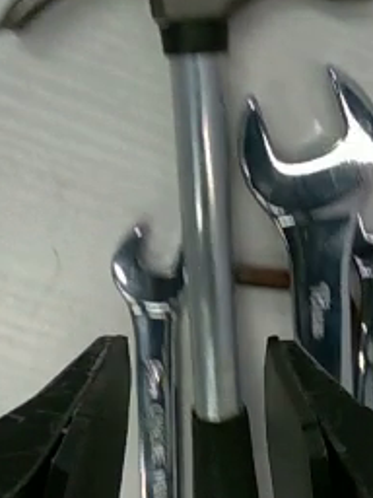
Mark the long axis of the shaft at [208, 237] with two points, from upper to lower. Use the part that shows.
[198, 53] and [217, 421]
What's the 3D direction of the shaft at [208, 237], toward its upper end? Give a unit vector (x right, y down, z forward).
x=-0.06, y=-0.95, z=-0.31
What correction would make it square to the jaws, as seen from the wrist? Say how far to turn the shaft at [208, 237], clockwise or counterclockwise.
turn it clockwise by 3°
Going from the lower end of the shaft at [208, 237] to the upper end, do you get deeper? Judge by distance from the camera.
no
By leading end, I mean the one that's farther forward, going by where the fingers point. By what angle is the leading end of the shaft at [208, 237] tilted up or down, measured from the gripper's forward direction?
up by 59°
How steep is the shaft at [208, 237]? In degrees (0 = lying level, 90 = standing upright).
3°
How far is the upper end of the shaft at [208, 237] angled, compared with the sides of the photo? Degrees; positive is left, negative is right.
3
